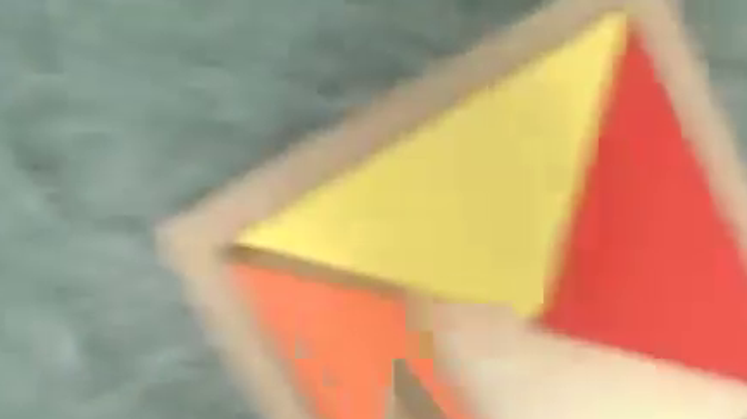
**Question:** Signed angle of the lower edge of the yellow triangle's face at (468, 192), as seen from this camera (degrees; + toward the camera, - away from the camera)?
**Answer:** 7

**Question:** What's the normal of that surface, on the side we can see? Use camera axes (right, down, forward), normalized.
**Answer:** (-0.03, -0.11, -0.99)

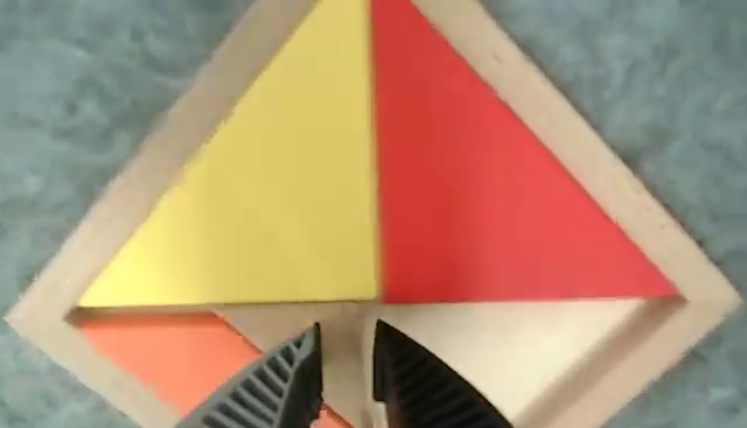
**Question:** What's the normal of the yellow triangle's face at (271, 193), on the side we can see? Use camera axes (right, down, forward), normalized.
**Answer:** (-0.01, 0.16, -0.99)

